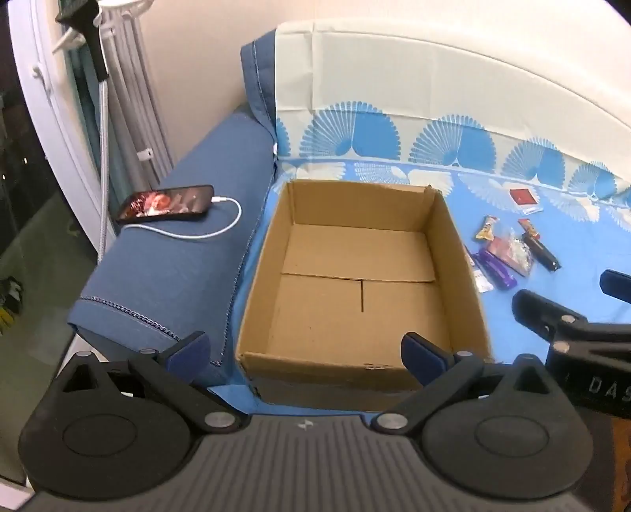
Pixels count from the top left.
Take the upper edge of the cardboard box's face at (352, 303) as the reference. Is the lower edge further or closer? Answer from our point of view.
closer
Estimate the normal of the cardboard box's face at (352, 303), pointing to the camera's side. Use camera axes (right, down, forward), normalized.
(-0.02, -0.69, -0.72)
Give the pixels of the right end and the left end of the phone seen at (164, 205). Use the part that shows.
(214, 199) and (115, 212)
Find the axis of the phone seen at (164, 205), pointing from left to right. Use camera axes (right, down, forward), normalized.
(0.99, -0.07, 0.13)
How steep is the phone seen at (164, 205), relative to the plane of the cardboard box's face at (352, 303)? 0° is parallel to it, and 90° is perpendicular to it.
4 deg
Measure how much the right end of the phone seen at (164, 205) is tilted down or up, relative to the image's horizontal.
7 deg up
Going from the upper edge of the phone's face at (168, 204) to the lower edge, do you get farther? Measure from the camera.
no
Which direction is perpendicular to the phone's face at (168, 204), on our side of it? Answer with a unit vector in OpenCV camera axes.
(0.04, -0.69, -0.72)
